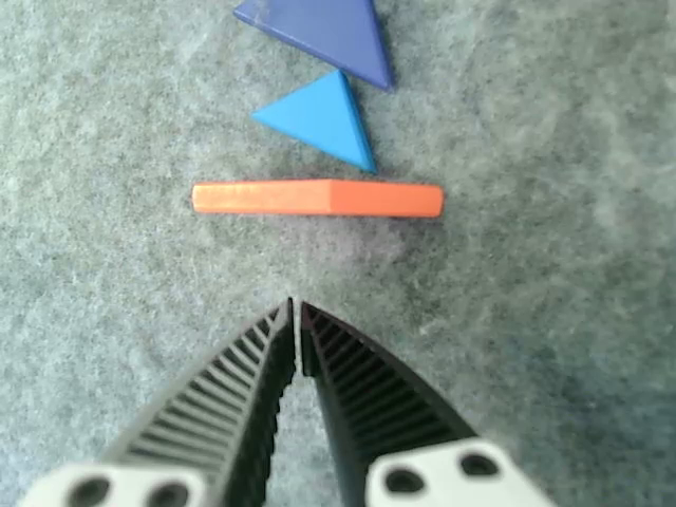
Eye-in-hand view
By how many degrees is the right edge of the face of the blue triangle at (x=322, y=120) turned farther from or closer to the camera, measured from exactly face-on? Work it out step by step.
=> Normal (right, down, forward): x=-0.36, y=-0.03, z=-0.93
Result: closer by 24°
